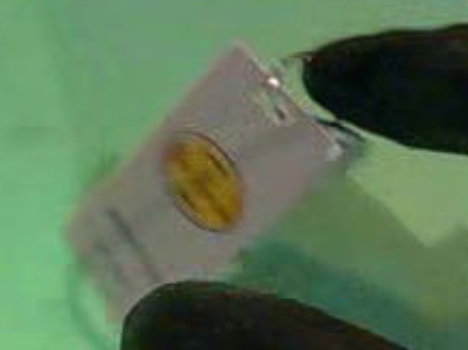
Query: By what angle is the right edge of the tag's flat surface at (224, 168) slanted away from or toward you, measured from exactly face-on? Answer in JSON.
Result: {"direction": "toward", "degrees": 39}
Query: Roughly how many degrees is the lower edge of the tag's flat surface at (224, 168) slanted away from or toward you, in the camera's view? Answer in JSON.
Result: {"direction": "away", "degrees": 2}
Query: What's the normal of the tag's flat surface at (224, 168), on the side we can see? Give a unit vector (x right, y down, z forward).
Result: (-0.62, 0.03, -0.79)
